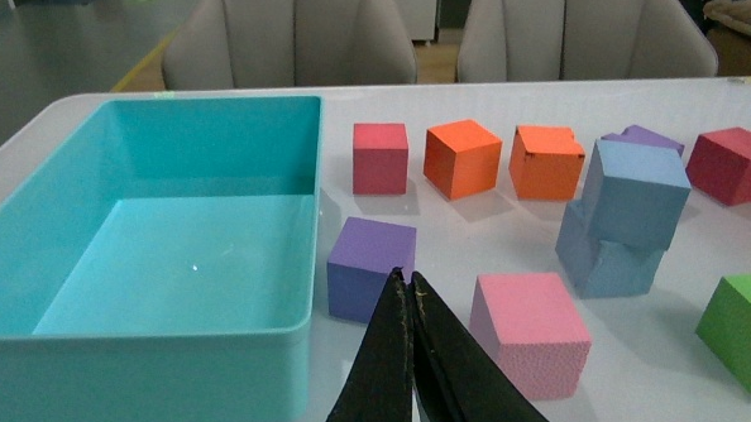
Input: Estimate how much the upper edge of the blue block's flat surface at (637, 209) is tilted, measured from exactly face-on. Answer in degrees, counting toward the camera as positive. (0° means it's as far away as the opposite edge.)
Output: 35
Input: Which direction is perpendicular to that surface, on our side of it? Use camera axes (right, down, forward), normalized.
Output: [-0.27, 0.58, -0.77]
